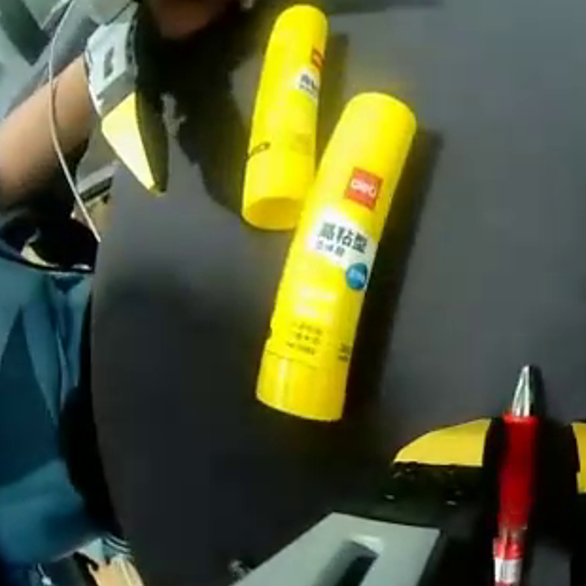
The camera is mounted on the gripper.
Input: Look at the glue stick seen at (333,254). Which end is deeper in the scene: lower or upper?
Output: Upper.
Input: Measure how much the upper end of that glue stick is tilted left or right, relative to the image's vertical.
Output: Right by 16°.
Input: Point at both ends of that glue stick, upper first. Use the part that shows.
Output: (388,97) and (300,416)
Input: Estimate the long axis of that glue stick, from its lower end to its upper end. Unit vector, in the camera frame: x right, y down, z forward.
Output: (0.27, -0.96, 0.09)
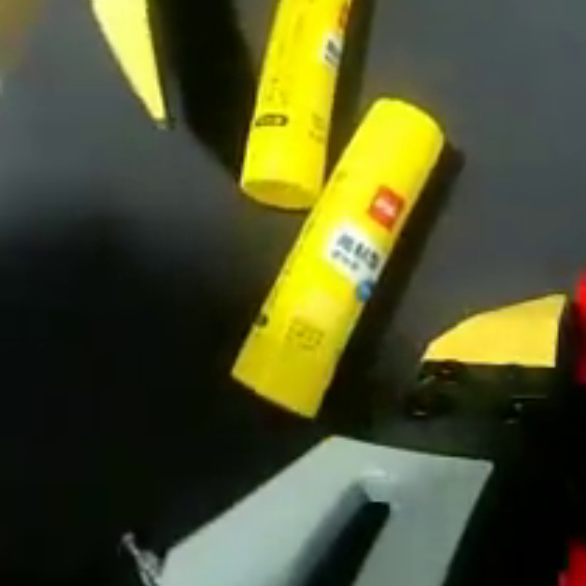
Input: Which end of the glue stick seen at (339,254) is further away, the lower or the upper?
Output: Upper.
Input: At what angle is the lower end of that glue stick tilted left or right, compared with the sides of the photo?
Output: Left by 27°.
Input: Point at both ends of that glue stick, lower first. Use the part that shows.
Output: (269,400) and (418,109)
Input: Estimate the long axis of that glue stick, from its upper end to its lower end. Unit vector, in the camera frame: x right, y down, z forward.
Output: (-0.48, 0.87, -0.08)
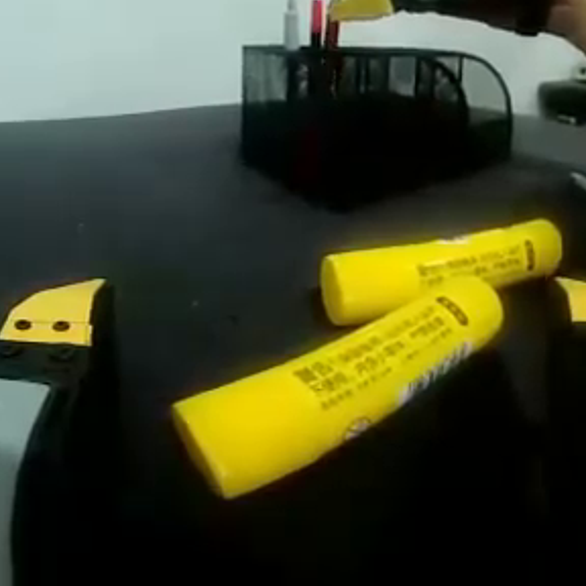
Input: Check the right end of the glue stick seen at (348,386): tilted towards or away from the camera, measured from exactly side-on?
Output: Away.
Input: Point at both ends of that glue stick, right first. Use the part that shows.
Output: (494,290) and (190,456)
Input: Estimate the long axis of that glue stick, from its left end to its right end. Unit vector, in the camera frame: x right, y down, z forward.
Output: (0.83, -0.33, 0.44)
